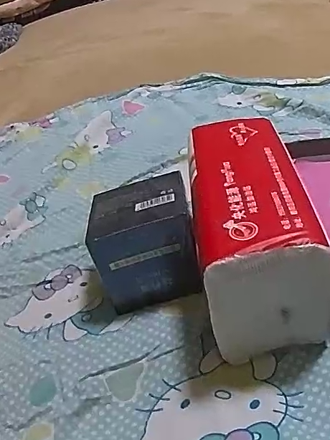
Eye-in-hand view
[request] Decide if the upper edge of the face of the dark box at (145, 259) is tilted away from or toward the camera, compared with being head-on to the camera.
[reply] toward the camera
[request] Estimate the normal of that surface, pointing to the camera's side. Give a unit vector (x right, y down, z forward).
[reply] x=0.05, y=0.46, z=-0.89
